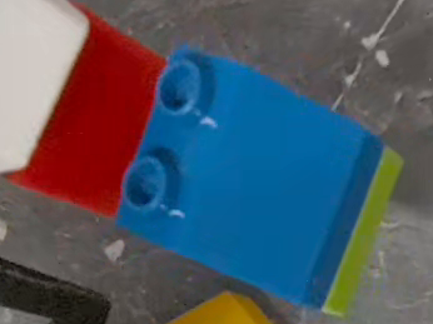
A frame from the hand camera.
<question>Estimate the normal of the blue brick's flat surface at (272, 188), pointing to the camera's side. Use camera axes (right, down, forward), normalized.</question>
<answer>(0.20, -0.02, -0.98)</answer>
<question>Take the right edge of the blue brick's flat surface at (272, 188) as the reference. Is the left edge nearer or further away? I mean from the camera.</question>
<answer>Nearer</answer>
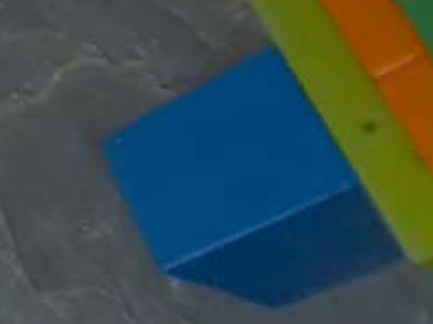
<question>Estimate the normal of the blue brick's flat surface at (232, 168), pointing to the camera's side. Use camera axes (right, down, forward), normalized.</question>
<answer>(-0.51, -0.26, -0.82)</answer>
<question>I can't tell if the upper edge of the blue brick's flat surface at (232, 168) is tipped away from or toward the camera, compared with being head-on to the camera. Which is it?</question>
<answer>Away</answer>
